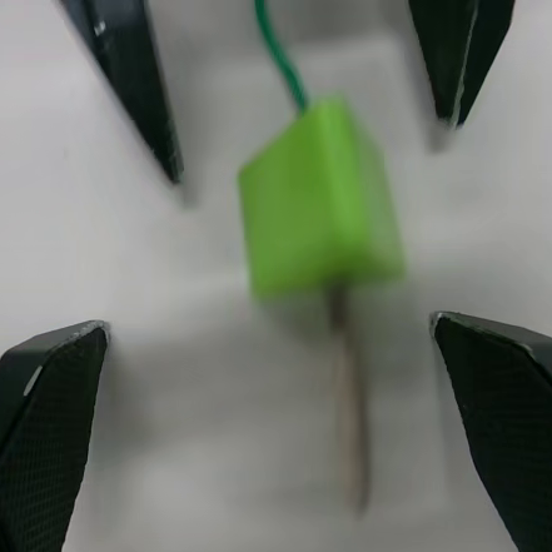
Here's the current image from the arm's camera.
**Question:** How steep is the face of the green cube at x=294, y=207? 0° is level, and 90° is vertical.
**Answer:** 59°

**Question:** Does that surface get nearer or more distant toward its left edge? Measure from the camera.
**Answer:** more distant

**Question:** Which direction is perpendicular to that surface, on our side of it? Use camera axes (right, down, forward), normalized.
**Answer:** x=-0.82, y=-0.07, z=-0.56

